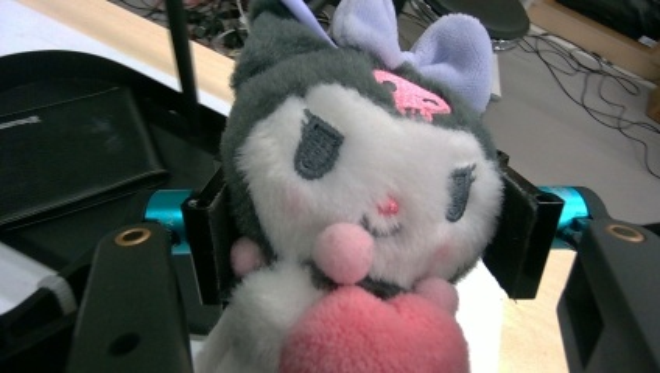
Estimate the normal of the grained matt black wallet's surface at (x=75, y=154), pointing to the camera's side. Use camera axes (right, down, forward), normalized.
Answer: [0.18, -0.51, -0.84]
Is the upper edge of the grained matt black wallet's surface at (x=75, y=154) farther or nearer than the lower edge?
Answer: farther
